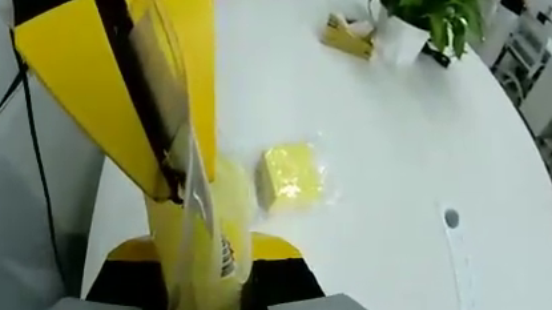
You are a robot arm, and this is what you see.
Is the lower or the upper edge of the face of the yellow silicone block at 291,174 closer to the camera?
lower
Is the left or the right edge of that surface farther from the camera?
right
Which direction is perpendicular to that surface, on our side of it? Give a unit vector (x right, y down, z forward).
x=0.21, y=-0.57, z=-0.79
